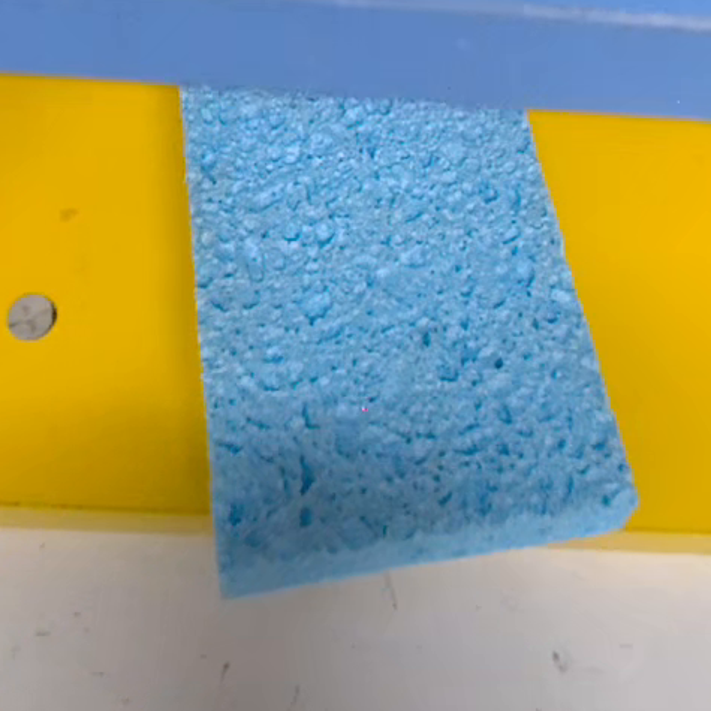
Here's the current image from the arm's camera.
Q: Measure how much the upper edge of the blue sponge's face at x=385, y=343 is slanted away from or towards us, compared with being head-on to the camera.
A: 25° away from us
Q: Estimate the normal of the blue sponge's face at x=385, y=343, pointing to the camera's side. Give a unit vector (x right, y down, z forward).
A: [0.06, -0.41, -0.91]
